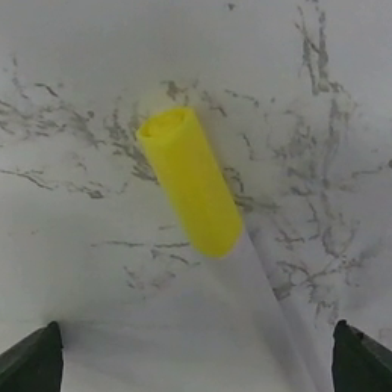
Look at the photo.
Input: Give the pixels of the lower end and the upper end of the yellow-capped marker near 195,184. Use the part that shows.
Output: 226,254 and 163,112
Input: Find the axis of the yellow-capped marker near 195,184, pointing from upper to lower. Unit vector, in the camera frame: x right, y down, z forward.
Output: x=0.35, y=0.79, z=0.50
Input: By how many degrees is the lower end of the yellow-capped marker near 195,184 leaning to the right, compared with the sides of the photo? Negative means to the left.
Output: 24
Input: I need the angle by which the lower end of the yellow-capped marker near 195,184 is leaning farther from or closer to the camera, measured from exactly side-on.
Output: 30° farther
